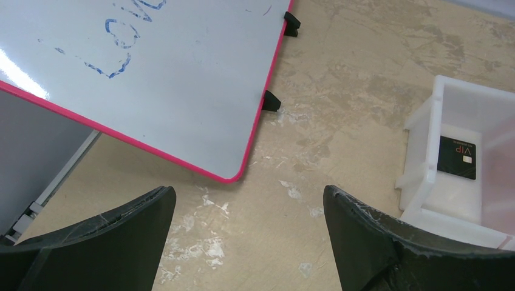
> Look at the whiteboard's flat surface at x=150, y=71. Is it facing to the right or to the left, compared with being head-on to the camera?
to the right
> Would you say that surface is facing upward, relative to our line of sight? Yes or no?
yes
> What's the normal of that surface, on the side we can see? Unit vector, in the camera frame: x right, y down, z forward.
[0.67, -0.09, -0.74]
